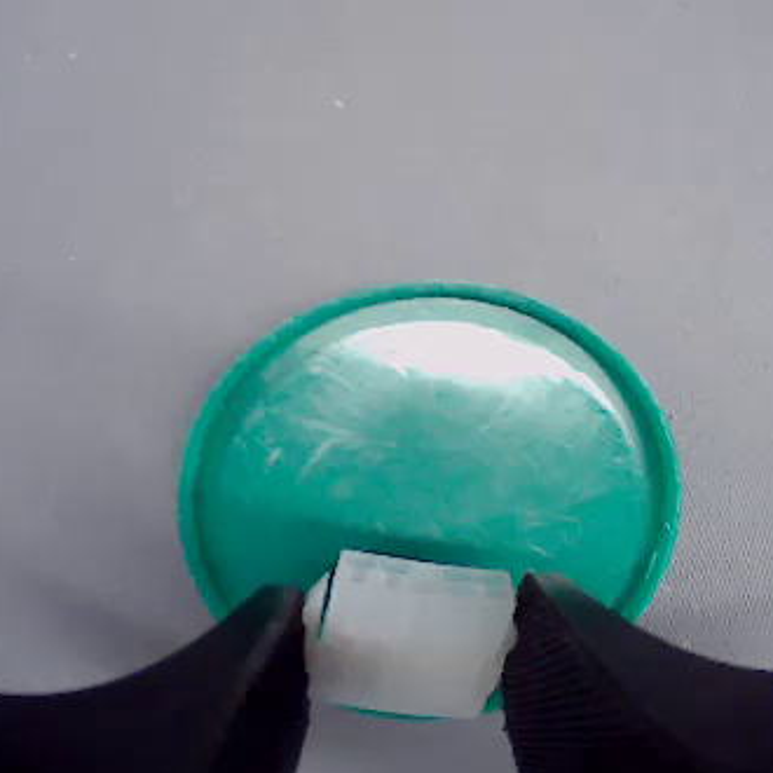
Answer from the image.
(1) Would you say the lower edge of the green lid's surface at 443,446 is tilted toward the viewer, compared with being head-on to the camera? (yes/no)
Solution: No
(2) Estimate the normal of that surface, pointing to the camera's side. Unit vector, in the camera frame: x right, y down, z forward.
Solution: [-0.05, 0.08, -1.00]
